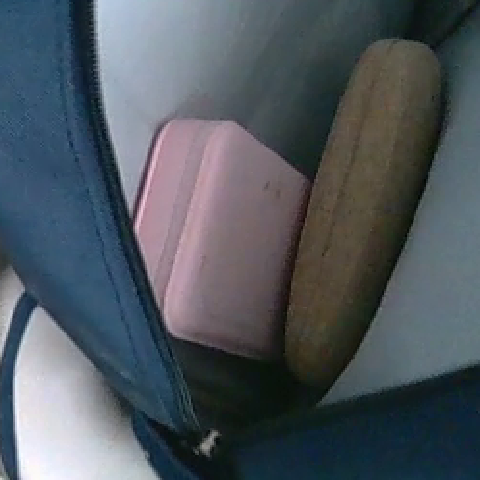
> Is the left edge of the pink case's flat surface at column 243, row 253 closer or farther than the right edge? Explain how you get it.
Normal (right, down, forward): [0.87, 0.14, -0.47]
Result: closer
